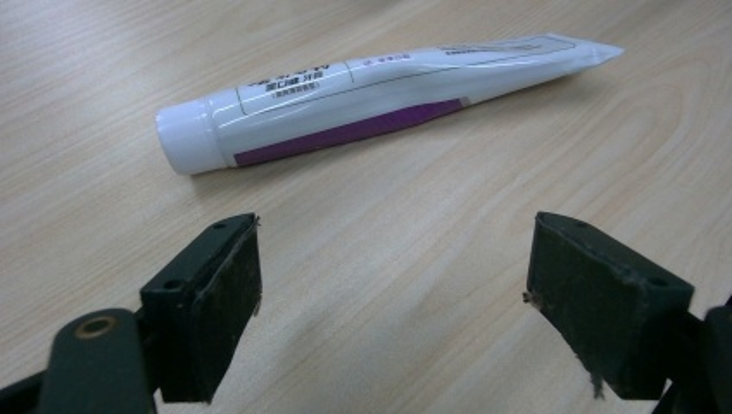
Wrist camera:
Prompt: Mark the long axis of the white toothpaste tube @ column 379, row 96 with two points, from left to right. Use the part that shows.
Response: column 165, row 151 and column 621, row 36

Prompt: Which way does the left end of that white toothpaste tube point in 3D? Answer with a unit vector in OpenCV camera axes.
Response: x=-0.94, y=0.29, z=-0.18

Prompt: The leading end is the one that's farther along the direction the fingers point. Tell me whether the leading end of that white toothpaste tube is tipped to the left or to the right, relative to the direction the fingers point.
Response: To the right.

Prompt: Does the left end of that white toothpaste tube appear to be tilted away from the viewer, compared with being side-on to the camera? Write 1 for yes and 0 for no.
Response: 0

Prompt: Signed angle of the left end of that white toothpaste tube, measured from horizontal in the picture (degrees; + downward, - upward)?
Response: 14

